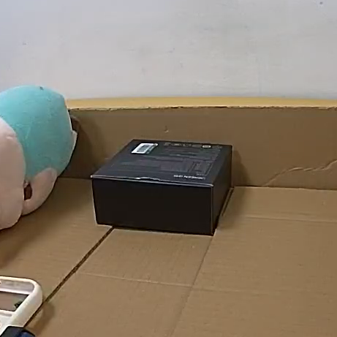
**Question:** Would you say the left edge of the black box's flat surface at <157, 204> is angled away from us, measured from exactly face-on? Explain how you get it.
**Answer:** Normal (right, down, forward): x=-0.28, y=0.29, z=-0.91
Result: yes

